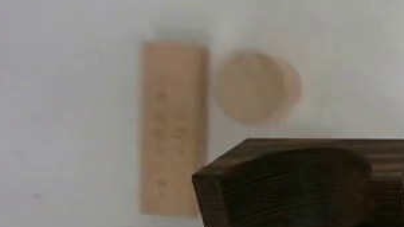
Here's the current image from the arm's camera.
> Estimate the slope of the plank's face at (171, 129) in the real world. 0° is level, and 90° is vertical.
1°
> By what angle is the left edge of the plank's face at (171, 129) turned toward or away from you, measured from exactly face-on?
25° away from me
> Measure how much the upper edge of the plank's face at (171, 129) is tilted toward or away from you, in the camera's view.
4° toward me
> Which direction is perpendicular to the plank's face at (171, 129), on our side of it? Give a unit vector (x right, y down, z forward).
[-0.37, 0.03, -0.93]
